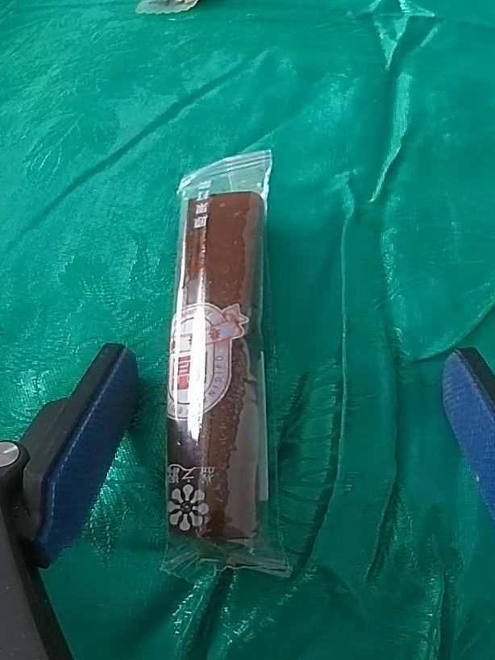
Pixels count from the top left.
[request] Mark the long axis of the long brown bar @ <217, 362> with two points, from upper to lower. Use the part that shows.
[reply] <224, 148> and <220, 575>
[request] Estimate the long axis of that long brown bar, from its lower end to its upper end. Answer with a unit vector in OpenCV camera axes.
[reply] x=-0.01, y=-0.90, z=0.44
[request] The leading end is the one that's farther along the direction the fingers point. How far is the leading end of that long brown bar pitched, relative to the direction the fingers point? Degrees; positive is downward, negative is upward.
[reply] -37
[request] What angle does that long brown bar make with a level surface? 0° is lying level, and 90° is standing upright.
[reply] 0 degrees.
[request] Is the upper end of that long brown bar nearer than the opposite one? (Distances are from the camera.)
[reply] Nope.
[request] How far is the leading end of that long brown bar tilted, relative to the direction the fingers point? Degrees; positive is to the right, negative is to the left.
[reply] -4
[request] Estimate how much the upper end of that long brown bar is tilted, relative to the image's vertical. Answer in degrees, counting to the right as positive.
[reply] 1
